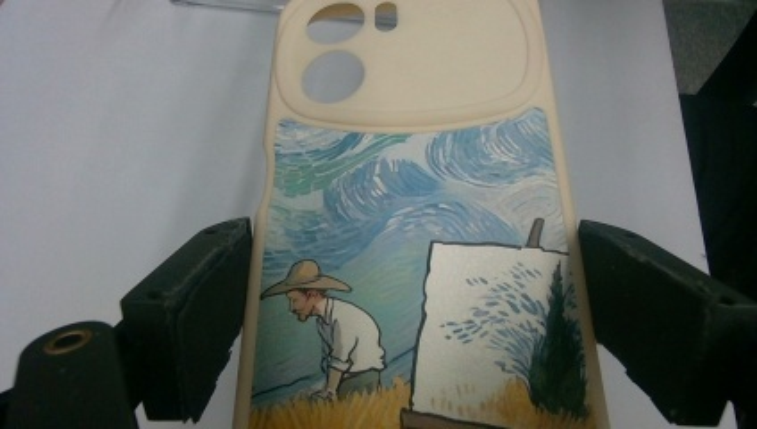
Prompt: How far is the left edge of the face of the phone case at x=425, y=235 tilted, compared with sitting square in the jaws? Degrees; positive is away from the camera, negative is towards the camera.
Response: 0

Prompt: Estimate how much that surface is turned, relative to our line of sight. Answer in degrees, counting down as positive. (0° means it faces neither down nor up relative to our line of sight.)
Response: -18

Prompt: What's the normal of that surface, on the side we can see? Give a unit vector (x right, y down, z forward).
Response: [0.01, -0.35, -0.94]

